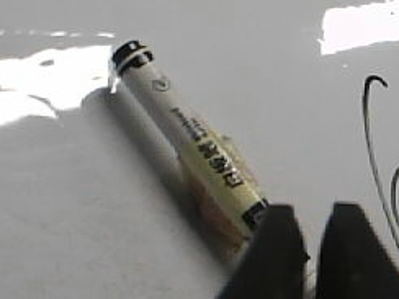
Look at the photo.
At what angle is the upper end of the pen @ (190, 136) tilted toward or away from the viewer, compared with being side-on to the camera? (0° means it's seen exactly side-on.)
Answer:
12 degrees away from the viewer
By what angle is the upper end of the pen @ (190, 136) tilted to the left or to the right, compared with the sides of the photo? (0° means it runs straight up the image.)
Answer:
37 degrees to the left
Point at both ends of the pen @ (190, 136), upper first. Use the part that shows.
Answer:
(121, 46) and (260, 227)
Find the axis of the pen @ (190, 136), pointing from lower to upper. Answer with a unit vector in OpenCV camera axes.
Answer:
(-0.60, -0.78, 0.18)
